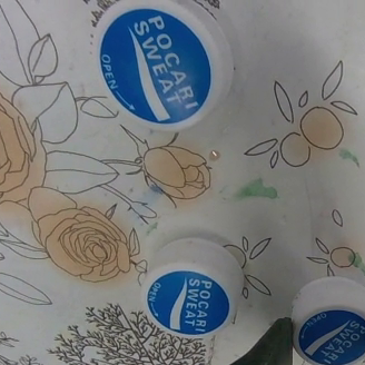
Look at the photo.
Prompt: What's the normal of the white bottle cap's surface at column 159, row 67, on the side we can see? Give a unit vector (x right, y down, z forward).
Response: (-0.22, 0.34, -0.92)

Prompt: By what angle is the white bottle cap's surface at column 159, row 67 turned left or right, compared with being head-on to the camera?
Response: Left by 15°

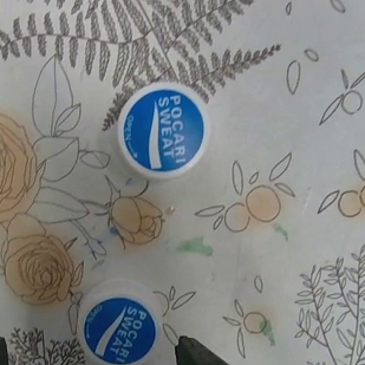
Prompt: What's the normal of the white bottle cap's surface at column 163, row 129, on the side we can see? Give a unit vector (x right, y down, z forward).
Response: (0.10, 0.03, -0.99)

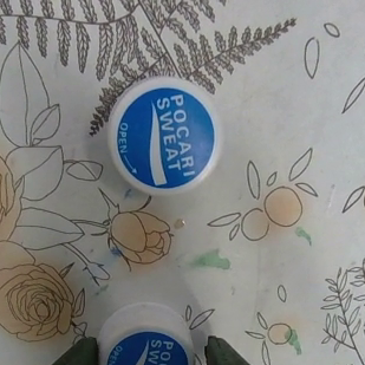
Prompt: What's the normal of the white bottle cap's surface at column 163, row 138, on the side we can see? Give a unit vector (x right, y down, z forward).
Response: (0.12, 0.15, -0.98)

